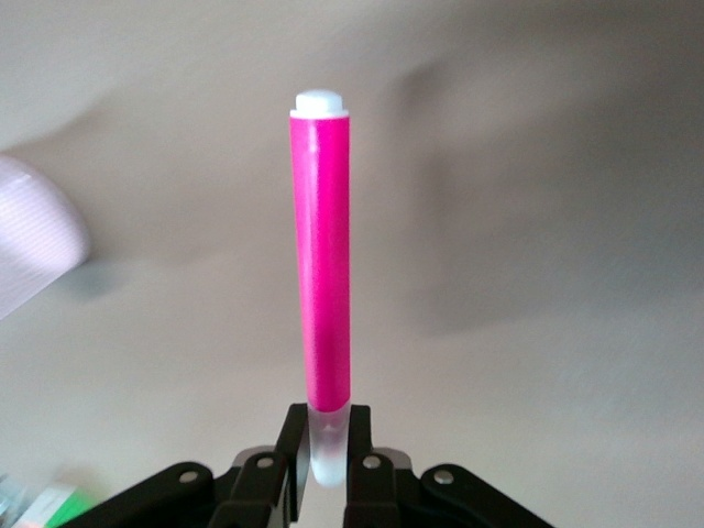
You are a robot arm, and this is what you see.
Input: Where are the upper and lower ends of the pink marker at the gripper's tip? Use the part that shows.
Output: (320, 90) and (330, 485)
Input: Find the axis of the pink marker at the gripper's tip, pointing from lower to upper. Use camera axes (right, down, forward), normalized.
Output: (0.00, -0.91, -0.42)
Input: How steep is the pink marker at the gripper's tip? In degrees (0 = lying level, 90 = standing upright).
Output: 13°
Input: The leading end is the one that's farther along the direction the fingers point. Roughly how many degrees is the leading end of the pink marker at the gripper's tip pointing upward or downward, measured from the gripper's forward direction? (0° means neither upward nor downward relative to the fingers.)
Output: Downward by 70°
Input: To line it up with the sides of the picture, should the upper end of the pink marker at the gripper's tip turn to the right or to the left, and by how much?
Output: Turn it to the right by 1°
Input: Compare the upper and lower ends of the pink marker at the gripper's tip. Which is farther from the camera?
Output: The lower end
